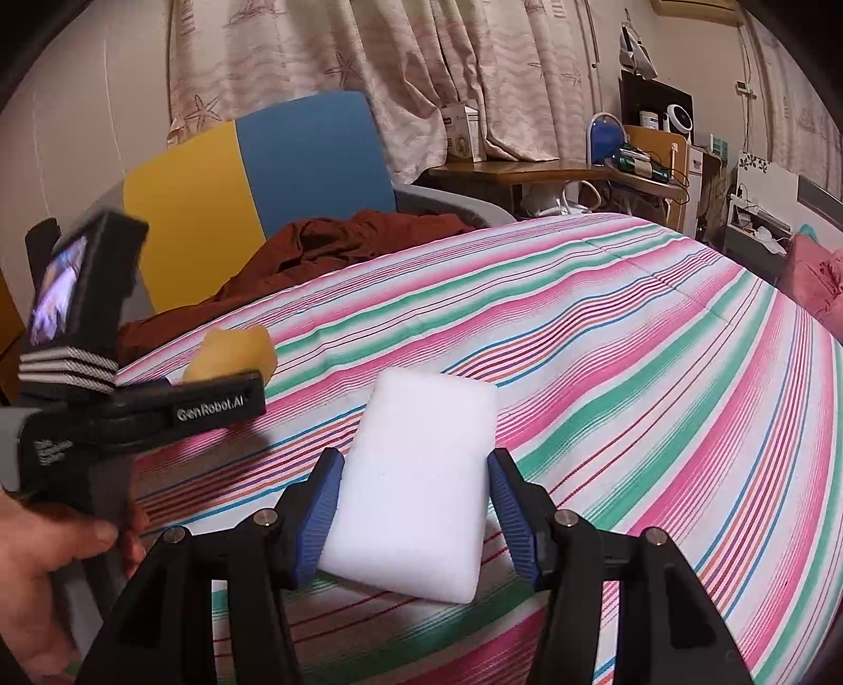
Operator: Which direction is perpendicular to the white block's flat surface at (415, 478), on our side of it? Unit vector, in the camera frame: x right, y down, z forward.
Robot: x=0.03, y=-0.75, z=-0.65
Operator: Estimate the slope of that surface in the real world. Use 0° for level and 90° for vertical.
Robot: 11 degrees.
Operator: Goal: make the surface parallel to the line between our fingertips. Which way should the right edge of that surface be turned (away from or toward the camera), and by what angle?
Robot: Turn it toward the camera by 1 degree.
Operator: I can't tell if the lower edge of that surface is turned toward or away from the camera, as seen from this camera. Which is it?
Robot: Toward.
